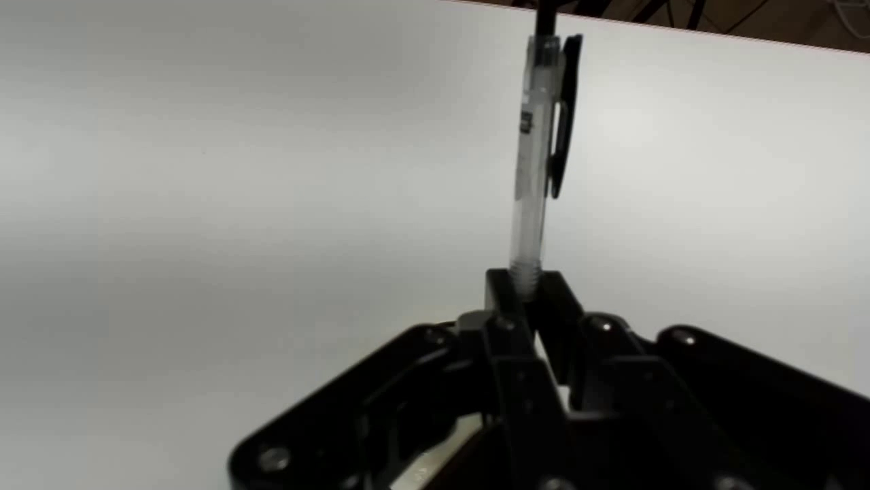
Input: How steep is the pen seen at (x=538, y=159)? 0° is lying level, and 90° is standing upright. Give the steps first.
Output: Ends: upper (x=560, y=1); lower (x=519, y=300)
Axis, lower to upper (right, down, forward): x=0.06, y=-0.94, z=-0.34
Up: x=0.18, y=-0.12, z=-0.98
Result: 27°
